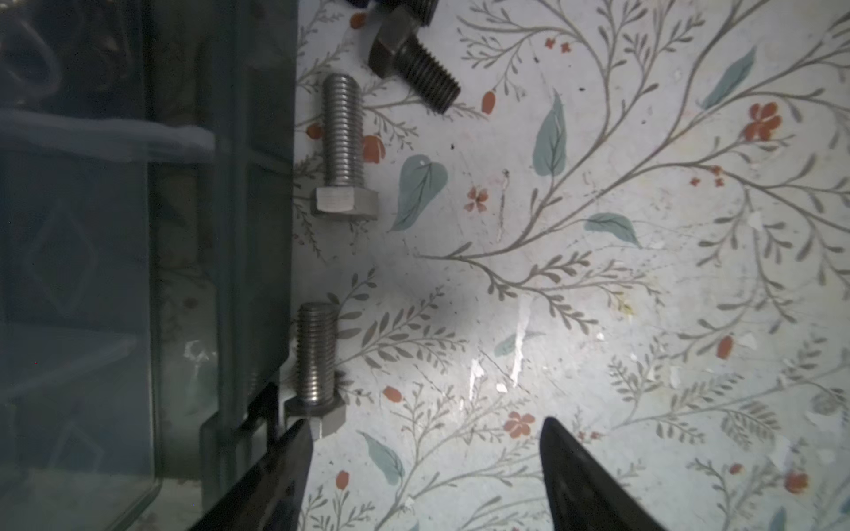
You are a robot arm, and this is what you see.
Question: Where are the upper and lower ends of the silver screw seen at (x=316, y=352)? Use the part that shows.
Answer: (x=317, y=302) and (x=315, y=407)

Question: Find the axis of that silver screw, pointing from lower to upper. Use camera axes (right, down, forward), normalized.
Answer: [0.02, -1.00, 0.02]

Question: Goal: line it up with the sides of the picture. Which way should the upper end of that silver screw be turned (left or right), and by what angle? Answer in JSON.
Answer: {"turn": "left", "degrees": 1}

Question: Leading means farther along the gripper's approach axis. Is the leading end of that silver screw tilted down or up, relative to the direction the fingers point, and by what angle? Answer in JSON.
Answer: {"direction": "up", "degrees": 63}

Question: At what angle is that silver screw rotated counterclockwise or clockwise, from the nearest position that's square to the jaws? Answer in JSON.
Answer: {"direction": "clockwise", "degrees": 1}

